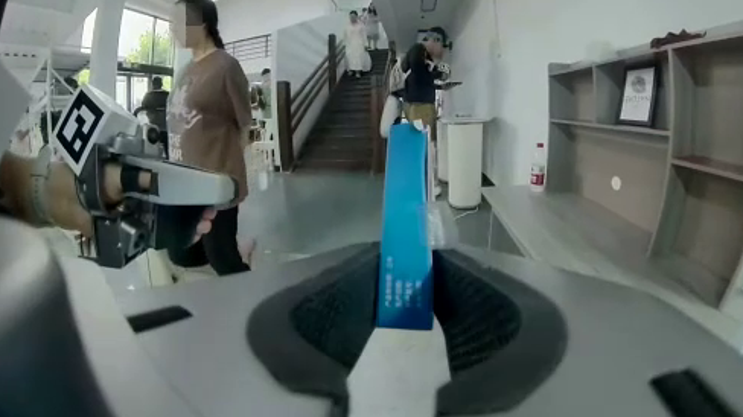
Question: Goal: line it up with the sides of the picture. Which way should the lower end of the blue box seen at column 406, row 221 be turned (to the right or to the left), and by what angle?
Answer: Turn it 1° right

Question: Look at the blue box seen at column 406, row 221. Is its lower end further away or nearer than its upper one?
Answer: Nearer

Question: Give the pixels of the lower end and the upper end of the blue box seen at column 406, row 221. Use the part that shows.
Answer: column 404, row 330 and column 409, row 121

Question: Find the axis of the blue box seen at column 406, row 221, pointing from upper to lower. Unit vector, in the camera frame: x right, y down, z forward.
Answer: (-0.08, 0.98, -0.20)

